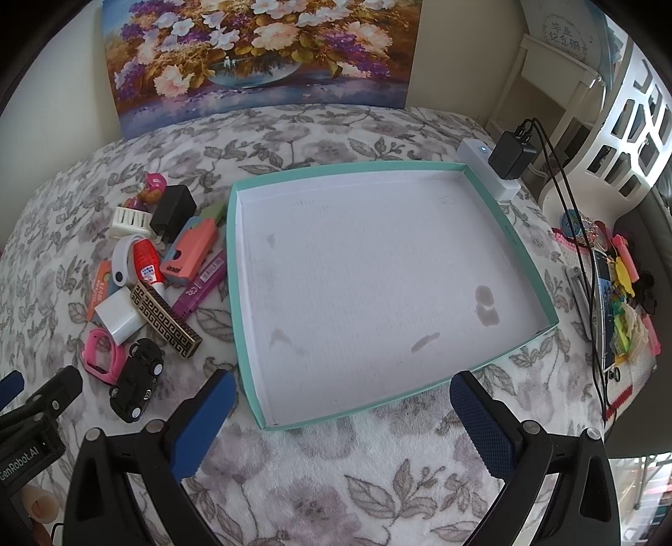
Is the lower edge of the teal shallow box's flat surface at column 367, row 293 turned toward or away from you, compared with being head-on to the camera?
toward me
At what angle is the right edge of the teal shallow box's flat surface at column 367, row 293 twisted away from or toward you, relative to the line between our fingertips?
4 deg away from me
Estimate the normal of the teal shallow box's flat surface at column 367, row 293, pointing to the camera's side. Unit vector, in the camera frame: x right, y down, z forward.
(0.06, -0.48, -0.87)
